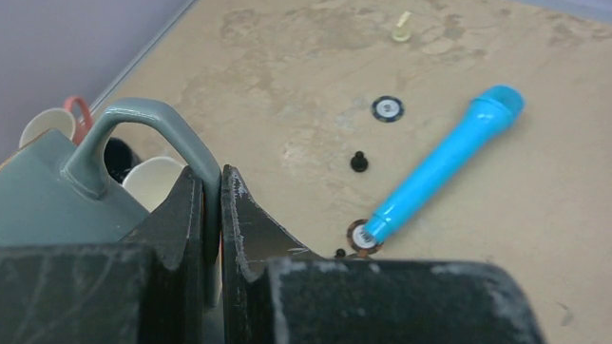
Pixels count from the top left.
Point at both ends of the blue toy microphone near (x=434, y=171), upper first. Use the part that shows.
(x=513, y=89) and (x=363, y=245)
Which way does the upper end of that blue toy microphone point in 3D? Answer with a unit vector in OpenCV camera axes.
x=0.70, y=-0.69, z=0.18
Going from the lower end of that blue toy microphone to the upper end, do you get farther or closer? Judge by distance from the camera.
farther
